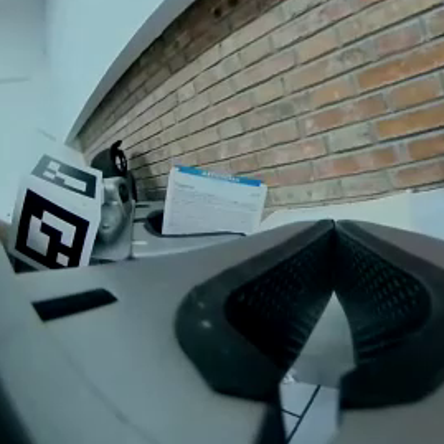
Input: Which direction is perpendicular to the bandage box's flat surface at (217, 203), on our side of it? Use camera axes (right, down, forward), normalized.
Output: x=-0.02, y=0.42, z=-0.91
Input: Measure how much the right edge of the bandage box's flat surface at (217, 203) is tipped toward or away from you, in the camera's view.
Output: 3° toward
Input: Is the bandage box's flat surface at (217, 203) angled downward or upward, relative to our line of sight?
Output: Down
